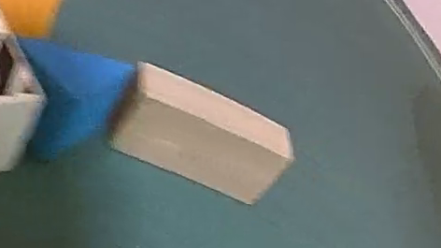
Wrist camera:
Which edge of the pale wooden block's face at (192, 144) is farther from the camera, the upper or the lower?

Lower

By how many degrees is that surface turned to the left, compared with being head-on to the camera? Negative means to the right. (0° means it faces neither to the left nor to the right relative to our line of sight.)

-2

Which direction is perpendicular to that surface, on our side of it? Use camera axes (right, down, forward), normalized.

x=0.06, y=0.71, z=-0.70

